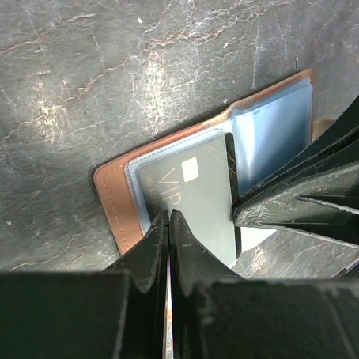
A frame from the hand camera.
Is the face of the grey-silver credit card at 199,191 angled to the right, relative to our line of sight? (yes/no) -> yes
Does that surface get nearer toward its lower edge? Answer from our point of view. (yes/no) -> no
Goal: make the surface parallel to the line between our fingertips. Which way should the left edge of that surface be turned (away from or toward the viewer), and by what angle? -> turn it away from the viewer by 31 degrees
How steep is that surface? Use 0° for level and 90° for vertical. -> 7 degrees
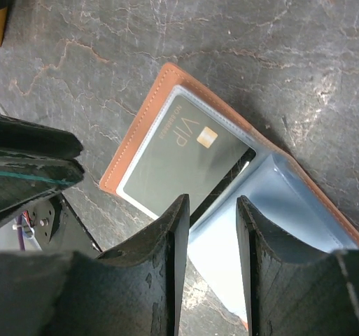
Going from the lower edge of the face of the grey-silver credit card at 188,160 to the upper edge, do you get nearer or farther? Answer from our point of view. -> nearer
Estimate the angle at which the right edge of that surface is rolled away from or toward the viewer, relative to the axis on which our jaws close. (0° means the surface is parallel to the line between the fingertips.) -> toward by 16 degrees
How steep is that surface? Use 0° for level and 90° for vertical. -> 27 degrees
